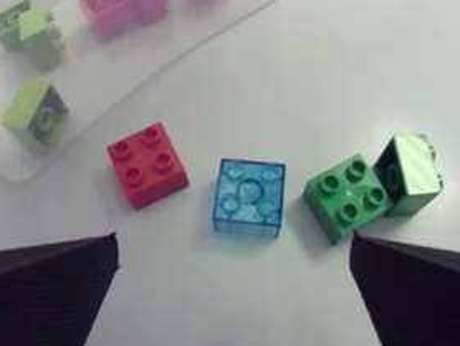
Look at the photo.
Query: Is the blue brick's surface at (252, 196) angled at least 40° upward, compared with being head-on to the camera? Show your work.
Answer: Normal (right, down, forward): [-0.03, -0.40, -0.92]
Result: No.
